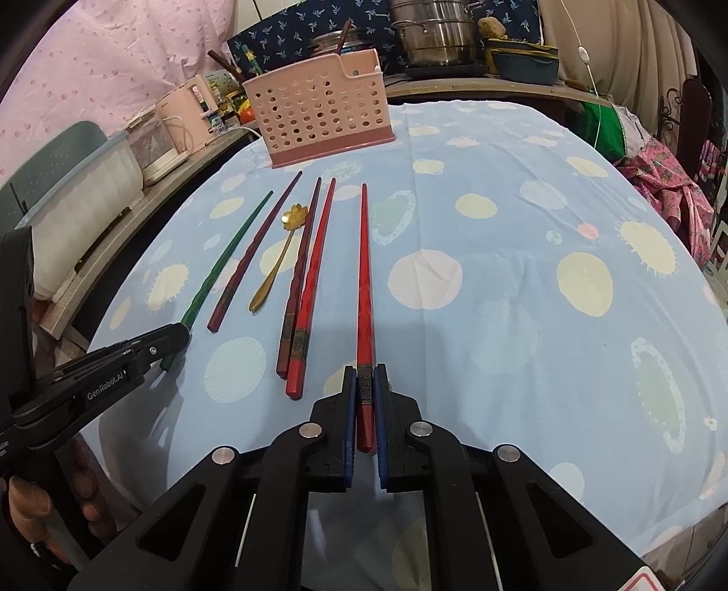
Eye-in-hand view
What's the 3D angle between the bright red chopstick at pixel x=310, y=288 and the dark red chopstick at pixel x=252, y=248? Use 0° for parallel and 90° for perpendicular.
6°

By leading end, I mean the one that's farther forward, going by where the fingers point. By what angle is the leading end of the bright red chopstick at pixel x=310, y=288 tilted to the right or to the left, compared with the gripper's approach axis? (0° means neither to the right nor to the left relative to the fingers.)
0°

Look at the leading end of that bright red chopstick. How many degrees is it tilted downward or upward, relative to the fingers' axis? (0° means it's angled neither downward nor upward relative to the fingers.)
35° up

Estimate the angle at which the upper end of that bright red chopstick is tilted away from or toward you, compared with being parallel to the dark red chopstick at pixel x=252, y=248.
4° away

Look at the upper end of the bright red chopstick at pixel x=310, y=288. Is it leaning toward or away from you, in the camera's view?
away

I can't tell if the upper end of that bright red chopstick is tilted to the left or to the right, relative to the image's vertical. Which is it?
right

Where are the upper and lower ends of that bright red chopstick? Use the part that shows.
x=333, y=178 and x=292, y=399

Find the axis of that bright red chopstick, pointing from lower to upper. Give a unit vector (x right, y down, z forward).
[0.01, -0.74, 0.67]

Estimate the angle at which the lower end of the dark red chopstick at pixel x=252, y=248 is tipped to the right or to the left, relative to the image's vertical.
30° left

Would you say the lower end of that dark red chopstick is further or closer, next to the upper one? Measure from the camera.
closer

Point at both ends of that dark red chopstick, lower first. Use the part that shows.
x=210, y=331 and x=302, y=171

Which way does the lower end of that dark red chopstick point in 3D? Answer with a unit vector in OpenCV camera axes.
[-0.11, 0.76, -0.64]

